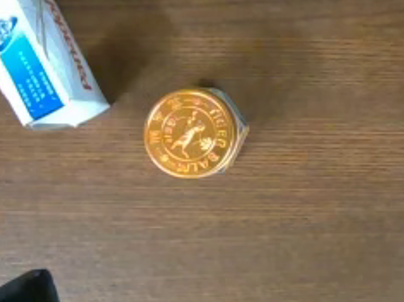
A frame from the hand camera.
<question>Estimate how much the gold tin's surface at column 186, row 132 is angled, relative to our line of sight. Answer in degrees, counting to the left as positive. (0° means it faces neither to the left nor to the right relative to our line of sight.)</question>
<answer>13</answer>
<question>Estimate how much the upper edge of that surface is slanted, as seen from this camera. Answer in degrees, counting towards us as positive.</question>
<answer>3</answer>
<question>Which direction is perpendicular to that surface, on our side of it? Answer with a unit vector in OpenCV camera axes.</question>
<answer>(-0.19, 0.09, -0.98)</answer>
